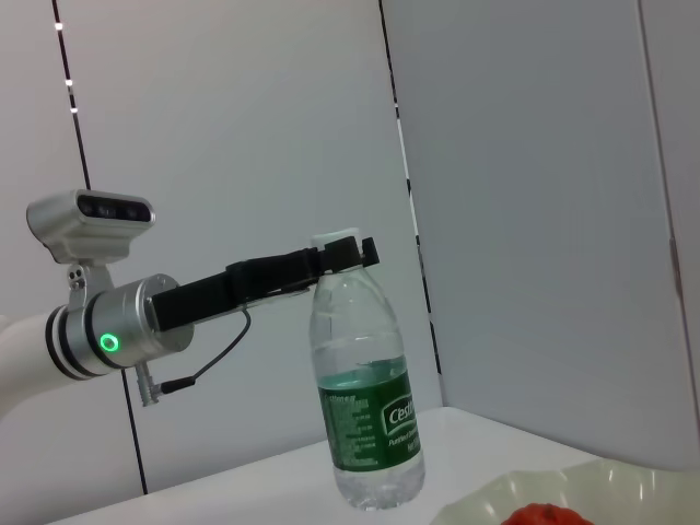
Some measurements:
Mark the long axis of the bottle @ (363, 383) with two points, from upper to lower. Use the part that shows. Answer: (339, 269) and (389, 507)
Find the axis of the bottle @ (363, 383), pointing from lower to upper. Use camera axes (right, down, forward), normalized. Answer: x=-0.20, y=-0.98, z=0.04
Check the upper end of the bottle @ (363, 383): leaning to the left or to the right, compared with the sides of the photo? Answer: to the left
